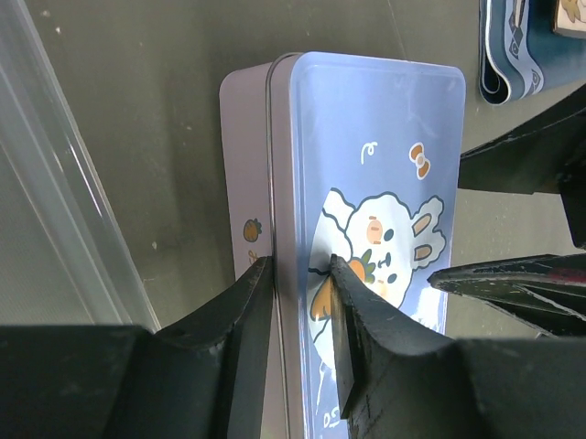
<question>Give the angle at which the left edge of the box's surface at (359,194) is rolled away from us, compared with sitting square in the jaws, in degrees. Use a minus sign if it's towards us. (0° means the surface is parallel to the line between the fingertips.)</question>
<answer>-39</answer>
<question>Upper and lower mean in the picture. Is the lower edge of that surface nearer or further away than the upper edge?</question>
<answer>further away</answer>
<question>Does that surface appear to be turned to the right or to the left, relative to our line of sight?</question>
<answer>right</answer>
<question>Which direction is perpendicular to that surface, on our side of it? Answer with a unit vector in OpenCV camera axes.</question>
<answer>x=0.61, y=0.20, z=-0.77</answer>
